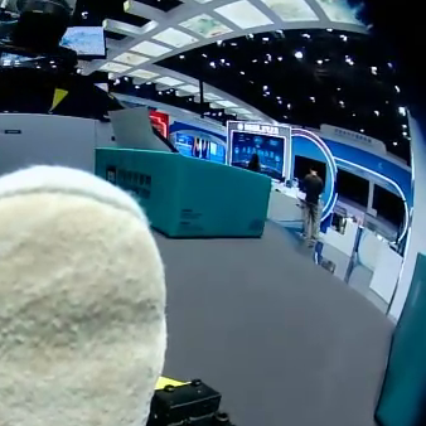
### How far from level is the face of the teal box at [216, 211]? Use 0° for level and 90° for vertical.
90 degrees

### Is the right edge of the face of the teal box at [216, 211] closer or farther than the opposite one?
Farther

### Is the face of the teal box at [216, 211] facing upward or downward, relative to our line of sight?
Down

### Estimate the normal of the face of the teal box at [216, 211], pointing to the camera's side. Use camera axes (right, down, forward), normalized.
[0.70, 0.25, -0.67]

